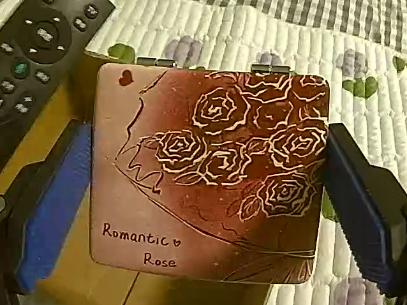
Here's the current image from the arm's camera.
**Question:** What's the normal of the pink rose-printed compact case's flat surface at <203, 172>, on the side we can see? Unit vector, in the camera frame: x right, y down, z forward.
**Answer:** [-0.07, 0.08, -0.99]

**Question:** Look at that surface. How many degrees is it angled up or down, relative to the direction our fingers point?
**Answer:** up by 29 degrees

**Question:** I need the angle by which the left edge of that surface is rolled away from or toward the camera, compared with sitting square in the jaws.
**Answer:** away by 4 degrees

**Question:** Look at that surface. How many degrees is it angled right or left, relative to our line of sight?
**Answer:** left by 4 degrees

